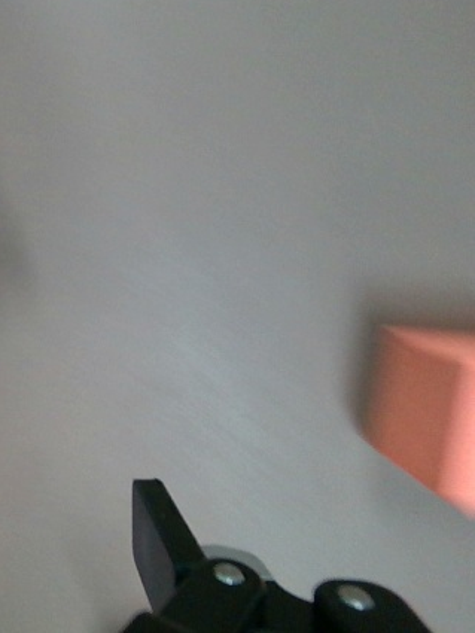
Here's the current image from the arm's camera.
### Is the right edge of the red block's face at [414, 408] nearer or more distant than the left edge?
Nearer.

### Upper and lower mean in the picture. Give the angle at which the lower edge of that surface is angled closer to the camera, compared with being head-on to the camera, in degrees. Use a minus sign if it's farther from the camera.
2

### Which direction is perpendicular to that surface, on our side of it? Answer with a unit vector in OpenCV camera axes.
x=-0.95, y=-0.05, z=-0.31

